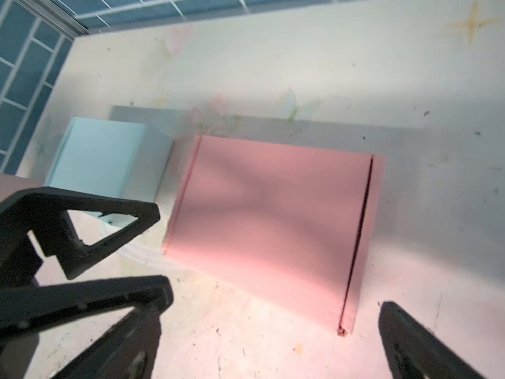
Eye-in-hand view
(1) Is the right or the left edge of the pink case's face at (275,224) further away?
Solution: The left edge.
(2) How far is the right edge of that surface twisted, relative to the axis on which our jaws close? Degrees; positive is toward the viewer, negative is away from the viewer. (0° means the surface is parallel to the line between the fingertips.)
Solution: 23
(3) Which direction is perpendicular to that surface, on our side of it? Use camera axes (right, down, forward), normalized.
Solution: x=-0.43, y=-0.25, z=-0.87
